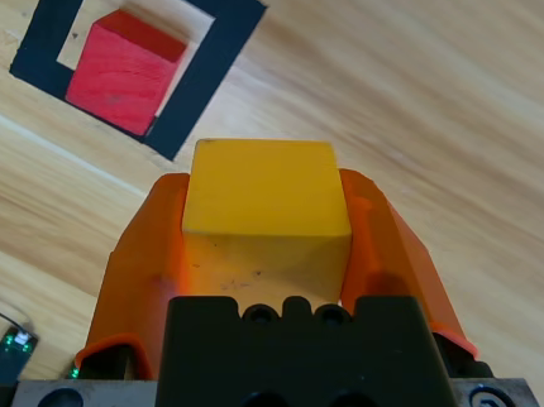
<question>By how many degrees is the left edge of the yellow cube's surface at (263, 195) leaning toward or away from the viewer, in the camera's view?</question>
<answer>1 deg toward</answer>
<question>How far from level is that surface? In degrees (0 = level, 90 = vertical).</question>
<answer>74 deg</answer>
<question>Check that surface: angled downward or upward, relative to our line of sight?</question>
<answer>up</answer>
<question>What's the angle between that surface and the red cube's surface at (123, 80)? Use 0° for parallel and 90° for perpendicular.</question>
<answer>77 deg</answer>
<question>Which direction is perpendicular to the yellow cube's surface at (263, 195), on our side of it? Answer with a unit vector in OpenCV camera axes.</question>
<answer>(0.02, -0.69, -0.72)</answer>
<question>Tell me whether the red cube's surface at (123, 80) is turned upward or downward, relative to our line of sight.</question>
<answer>down</answer>
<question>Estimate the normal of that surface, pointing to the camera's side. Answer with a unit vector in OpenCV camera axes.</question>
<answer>(0.05, 0.55, -0.83)</answer>
